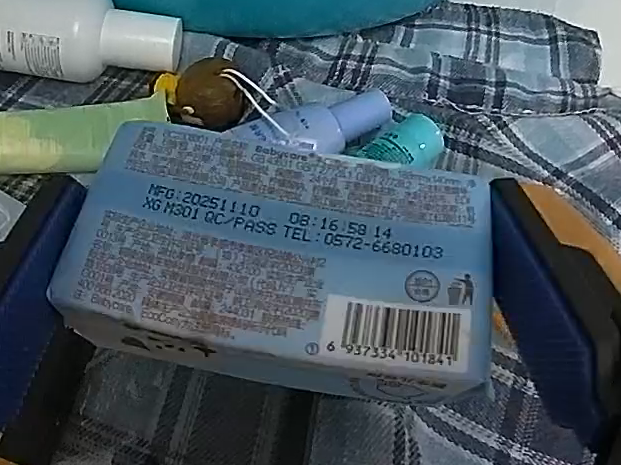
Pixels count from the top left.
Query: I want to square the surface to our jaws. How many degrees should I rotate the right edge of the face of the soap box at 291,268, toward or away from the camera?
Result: Turn it 1 deg toward the camera
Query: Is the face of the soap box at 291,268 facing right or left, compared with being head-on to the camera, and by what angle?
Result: 3 deg right
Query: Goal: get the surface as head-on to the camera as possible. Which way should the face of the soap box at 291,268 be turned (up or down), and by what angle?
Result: Turn it 22 deg down
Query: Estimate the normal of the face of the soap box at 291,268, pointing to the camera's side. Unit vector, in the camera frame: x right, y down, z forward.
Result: x=0.07, y=-0.42, z=-0.90
